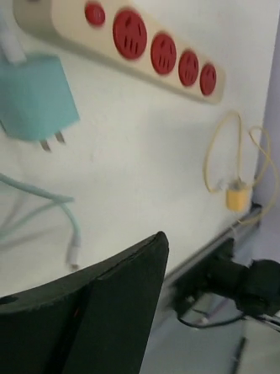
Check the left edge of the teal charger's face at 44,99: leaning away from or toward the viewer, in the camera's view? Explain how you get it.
Normal (right, down, forward): [0.76, 0.20, -0.62]
Result: Toward.

